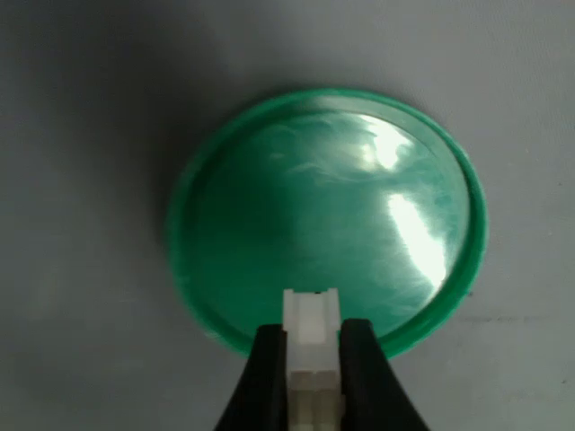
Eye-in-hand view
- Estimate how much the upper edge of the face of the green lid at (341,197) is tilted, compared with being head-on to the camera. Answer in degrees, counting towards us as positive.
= 22
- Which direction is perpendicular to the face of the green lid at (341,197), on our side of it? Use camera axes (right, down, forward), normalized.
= (-0.04, 0.40, -0.91)
